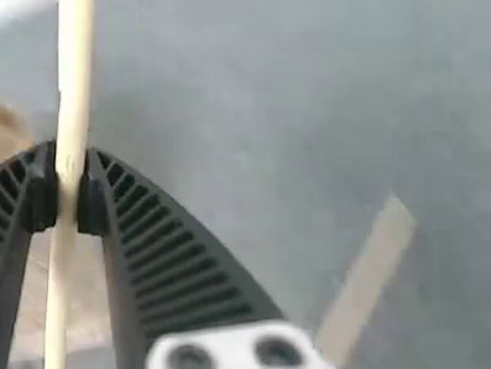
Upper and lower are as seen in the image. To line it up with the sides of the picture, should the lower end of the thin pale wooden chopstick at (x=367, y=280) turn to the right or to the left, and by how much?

Turn it 28 degrees right

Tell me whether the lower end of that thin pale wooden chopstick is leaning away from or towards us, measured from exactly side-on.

Towards

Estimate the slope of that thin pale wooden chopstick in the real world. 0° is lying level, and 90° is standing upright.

0 degrees

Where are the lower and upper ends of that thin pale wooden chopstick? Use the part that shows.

(x=325, y=359) and (x=408, y=203)

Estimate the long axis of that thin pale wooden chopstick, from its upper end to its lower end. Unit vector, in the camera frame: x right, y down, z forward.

x=-0.53, y=0.81, z=-0.27

